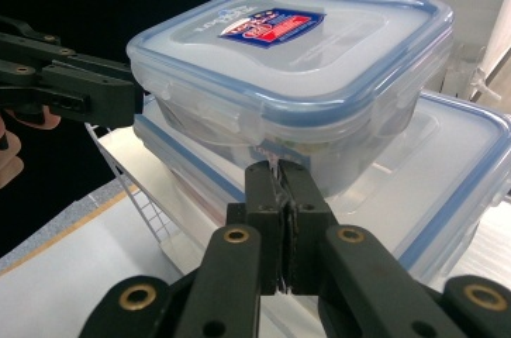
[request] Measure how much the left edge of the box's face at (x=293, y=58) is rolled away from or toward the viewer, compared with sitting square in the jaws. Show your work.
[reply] Normal (right, down, forward): [-0.10, -0.69, -0.71]
Line between the fingertips: [1.00, 0.01, 0.03]
Result: Away by 8°
